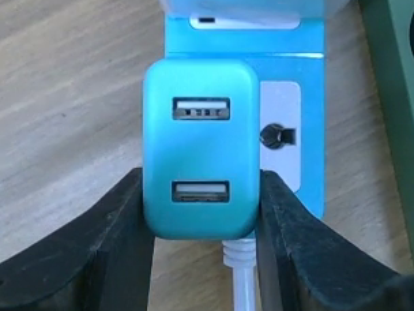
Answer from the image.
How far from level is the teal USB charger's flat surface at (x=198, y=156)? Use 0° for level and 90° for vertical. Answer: 2°
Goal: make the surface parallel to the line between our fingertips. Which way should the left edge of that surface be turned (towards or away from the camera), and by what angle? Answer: turn it 3° away from the camera
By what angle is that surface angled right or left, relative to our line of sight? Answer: 1° left
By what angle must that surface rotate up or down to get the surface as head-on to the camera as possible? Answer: turn it 3° up
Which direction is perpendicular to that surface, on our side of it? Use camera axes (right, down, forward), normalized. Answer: x=0.00, y=0.06, z=-1.00
